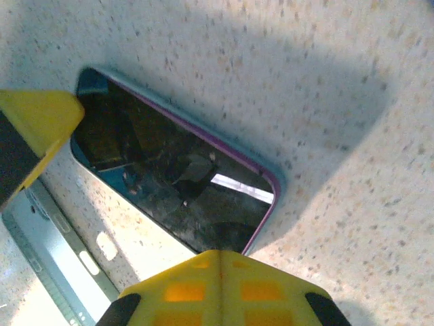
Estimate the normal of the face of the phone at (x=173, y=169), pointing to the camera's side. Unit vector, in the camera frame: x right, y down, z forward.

[-0.45, 0.24, -0.86]

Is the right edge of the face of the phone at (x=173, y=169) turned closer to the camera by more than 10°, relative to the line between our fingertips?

Yep.

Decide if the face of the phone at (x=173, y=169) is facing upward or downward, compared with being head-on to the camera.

Down.

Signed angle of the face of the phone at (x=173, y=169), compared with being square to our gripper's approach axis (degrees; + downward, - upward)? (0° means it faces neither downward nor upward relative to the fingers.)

-11

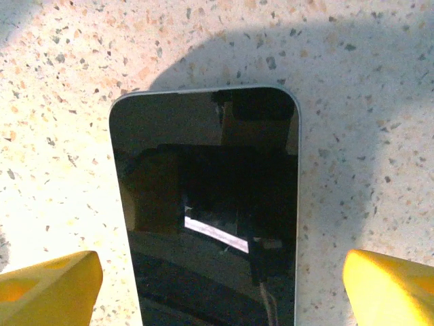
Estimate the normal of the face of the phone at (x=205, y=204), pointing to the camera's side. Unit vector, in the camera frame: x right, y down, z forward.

[-0.13, 0.26, -0.96]

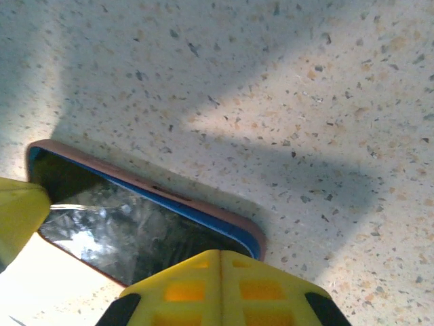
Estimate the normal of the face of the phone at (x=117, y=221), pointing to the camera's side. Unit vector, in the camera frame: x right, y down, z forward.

[-0.37, 0.32, -0.87]

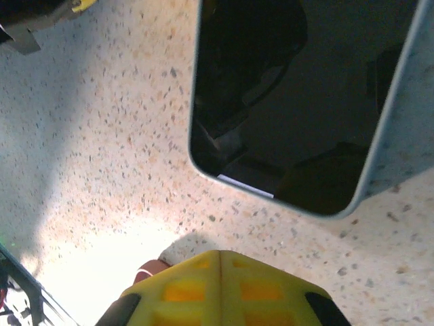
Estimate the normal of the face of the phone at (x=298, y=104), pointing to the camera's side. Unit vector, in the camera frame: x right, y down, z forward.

[-0.55, 0.22, -0.80]

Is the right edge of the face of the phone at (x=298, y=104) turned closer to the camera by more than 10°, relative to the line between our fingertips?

Yep.

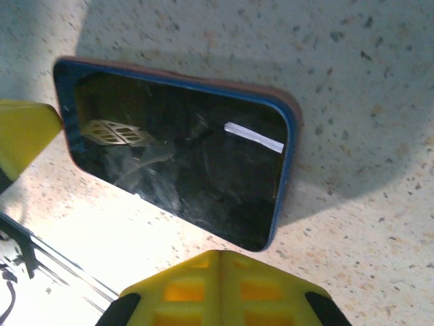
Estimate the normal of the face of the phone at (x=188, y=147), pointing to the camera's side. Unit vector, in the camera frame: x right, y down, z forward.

[-0.50, 0.36, -0.79]

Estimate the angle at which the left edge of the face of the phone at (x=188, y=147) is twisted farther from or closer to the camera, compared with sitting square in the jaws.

29° farther.

